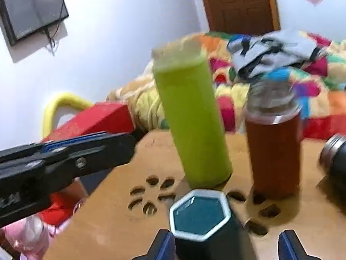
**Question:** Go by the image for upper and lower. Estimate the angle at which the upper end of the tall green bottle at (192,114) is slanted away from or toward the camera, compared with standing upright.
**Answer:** 2 degrees away from the camera.

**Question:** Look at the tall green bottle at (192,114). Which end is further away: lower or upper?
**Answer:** The lower end.

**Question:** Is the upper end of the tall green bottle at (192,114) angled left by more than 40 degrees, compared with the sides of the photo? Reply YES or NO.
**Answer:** NO

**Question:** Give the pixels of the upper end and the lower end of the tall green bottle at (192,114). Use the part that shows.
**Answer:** (172,41) and (213,187)

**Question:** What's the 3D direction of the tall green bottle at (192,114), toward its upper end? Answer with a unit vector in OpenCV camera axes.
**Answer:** [-0.29, -0.85, -0.43]

